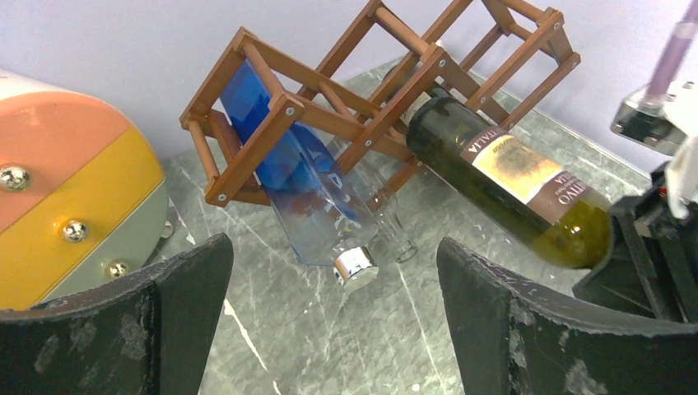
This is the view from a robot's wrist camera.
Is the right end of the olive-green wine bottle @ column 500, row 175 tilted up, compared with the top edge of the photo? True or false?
false
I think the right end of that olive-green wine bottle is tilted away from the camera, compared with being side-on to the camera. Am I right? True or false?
false
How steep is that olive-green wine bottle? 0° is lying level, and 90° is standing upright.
1°
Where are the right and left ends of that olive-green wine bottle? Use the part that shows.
column 607, row 255 and column 409, row 107
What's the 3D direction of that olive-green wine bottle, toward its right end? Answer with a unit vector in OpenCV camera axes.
(0.59, 0.63, -0.51)
